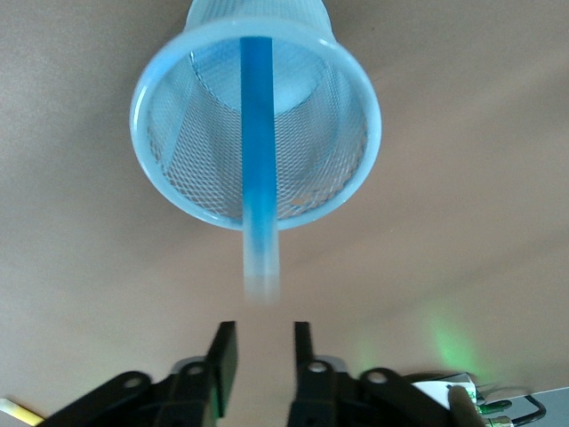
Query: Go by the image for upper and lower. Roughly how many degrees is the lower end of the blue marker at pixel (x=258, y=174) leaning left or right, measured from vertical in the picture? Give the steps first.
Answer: Ends: lower (x=261, y=300); upper (x=255, y=36)
Result: right by 1 degree
